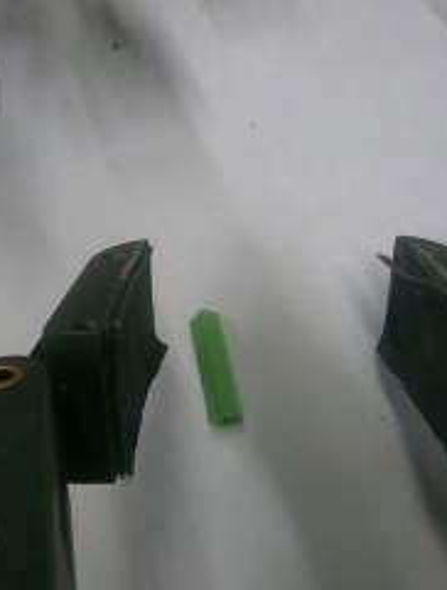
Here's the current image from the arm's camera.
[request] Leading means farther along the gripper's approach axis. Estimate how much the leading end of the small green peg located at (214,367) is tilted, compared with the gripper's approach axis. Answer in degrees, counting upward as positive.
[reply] 38
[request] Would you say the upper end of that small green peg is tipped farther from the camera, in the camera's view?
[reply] yes
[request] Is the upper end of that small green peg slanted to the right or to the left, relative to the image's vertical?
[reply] left
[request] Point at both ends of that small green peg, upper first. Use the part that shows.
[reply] (201,310) and (228,424)
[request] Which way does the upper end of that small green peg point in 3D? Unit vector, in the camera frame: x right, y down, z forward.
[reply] x=-0.22, y=-0.81, z=0.54
